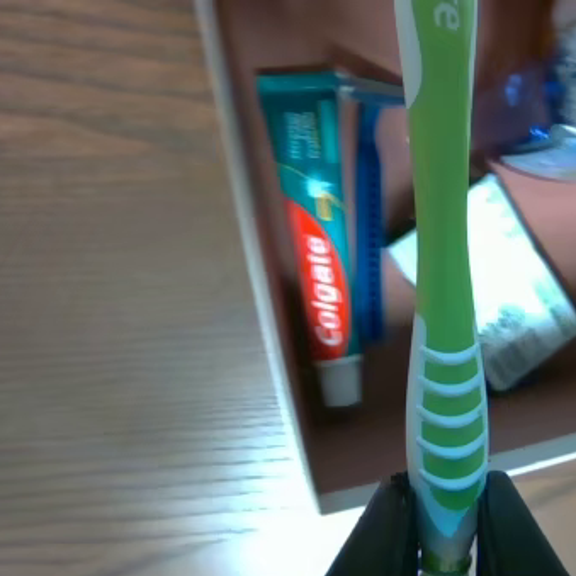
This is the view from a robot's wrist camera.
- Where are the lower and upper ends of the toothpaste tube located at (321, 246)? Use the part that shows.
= (345, 406) and (296, 74)
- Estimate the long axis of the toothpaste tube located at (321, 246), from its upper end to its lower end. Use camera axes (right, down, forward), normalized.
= (0.14, 0.99, 0.03)
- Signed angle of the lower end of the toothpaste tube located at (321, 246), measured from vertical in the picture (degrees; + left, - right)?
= -8
